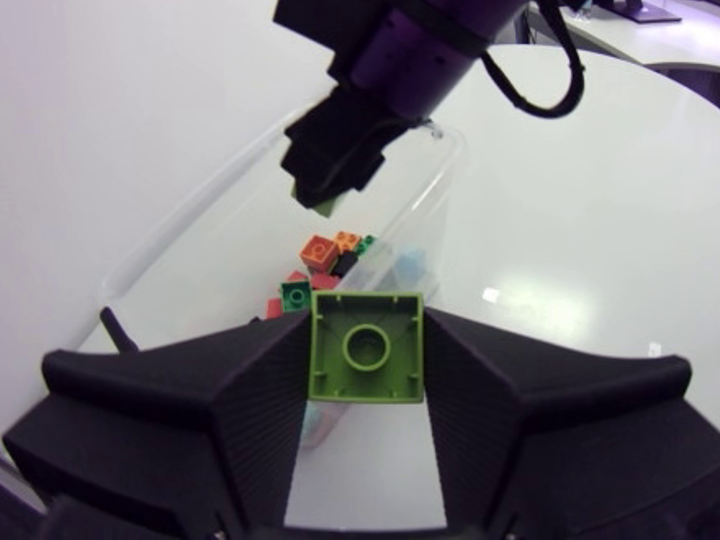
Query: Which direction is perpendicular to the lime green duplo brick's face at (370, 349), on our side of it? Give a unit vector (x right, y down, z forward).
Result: x=-0.05, y=-0.29, z=-0.96
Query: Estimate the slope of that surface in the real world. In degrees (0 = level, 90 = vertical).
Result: 22°
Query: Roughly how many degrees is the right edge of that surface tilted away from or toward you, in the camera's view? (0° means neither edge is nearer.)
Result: toward me by 1°
